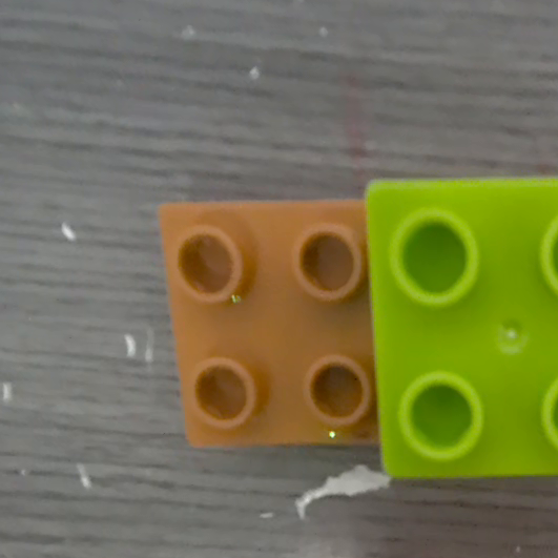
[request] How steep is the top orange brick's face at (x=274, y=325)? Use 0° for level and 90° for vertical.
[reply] 4°
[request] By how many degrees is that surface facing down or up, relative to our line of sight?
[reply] down by 6°
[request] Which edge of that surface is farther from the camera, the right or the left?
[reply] left
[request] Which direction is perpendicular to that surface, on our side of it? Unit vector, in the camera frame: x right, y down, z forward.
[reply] (-0.27, 0.05, -0.96)
